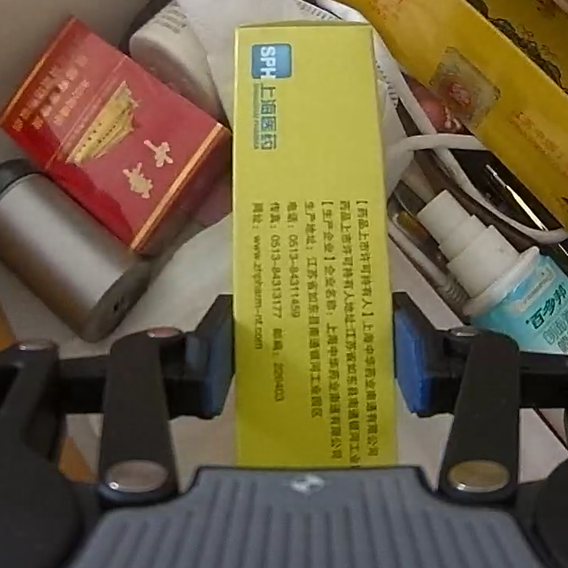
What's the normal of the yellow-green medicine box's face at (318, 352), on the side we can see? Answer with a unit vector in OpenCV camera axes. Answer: [-0.03, -0.12, -0.99]
